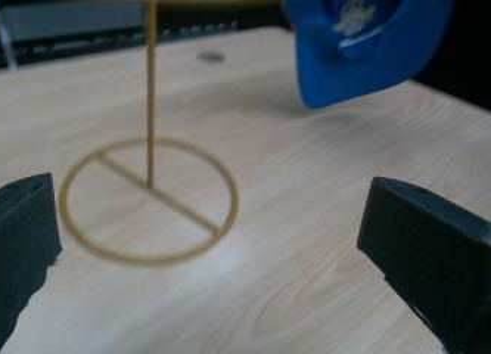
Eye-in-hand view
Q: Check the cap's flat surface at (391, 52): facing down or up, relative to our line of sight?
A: down
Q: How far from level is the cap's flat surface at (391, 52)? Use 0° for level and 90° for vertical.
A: 86°
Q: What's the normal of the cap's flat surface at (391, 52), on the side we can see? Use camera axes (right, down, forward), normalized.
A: (-0.03, 0.69, -0.72)
